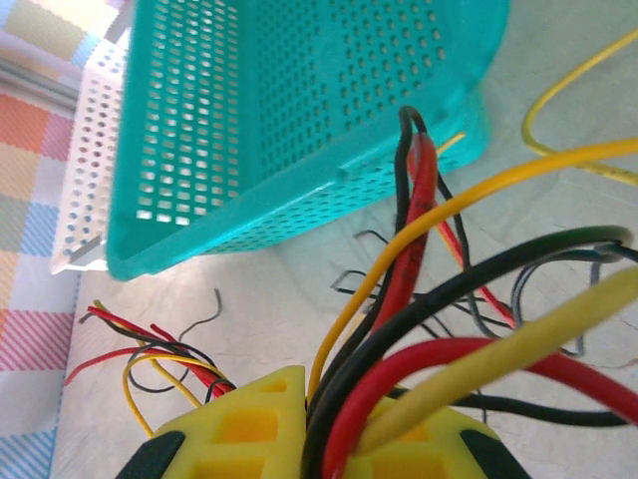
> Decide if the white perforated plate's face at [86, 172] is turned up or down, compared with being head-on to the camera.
up
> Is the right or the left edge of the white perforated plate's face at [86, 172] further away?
the right edge
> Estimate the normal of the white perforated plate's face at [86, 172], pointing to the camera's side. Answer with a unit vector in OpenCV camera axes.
[0.72, -0.27, -0.64]
